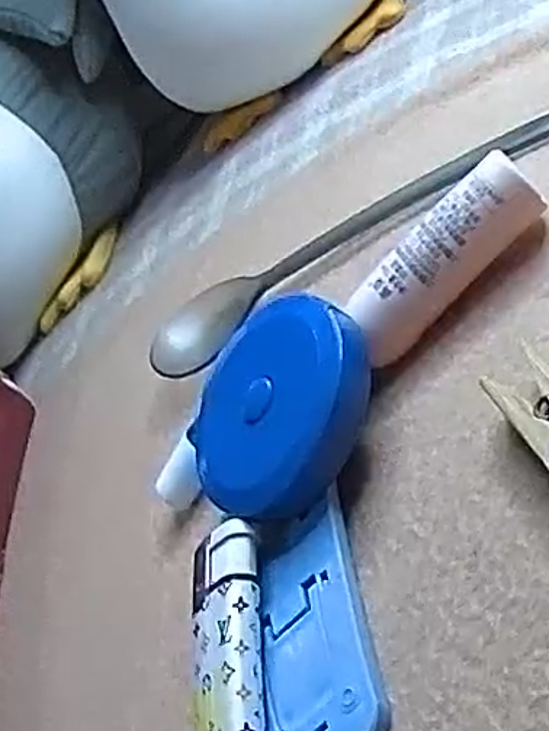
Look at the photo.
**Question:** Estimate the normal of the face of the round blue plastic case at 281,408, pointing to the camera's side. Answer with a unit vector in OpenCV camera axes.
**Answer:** (-0.66, -0.35, -0.67)

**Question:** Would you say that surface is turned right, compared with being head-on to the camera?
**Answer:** No

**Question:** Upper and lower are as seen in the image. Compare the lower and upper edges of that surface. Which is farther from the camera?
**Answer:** Upper

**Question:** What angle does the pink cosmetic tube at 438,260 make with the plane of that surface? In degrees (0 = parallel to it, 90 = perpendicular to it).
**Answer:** 0°

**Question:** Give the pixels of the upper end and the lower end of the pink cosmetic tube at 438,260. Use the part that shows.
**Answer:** 527,174 and 355,352

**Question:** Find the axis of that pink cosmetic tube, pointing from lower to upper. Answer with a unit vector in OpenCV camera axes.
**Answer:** (0.63, -0.74, -0.24)

